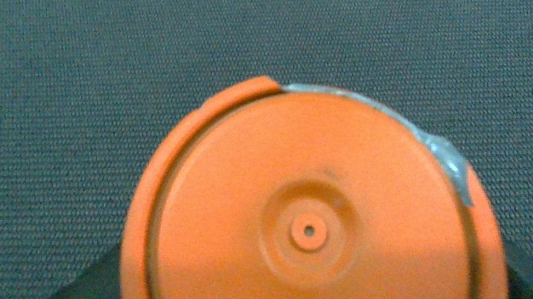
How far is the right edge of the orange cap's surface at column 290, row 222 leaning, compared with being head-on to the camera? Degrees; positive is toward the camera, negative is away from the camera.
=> -3
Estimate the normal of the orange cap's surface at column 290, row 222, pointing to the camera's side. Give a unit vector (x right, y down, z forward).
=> [-0.01, -0.10, -0.99]
